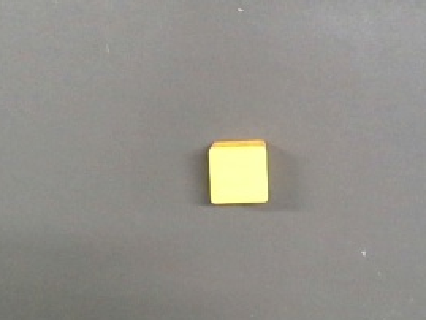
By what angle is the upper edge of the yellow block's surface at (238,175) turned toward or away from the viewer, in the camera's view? 7 degrees toward.
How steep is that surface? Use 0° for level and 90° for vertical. 3 degrees.
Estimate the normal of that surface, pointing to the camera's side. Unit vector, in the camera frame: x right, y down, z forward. x=-0.03, y=0.10, z=-0.99
